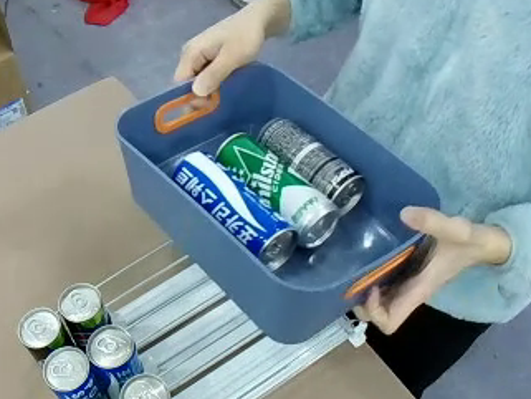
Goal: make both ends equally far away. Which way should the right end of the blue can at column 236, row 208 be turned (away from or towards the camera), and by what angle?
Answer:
Turn it away from the camera by 19°
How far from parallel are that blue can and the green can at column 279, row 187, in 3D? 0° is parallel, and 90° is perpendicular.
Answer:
8°
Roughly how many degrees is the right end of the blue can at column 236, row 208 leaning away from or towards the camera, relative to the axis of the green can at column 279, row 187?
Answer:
Away from the camera by 8°
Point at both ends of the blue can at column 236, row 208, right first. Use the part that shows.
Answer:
column 290, row 255 and column 180, row 162
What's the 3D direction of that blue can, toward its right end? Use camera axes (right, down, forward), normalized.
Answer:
[0.73, 0.61, -0.30]
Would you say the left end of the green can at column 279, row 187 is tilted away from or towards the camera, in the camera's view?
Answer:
Away from the camera
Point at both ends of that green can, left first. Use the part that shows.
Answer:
column 226, row 140 and column 331, row 234
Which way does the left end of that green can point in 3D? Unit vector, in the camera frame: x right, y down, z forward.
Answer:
[-0.66, -0.62, 0.43]
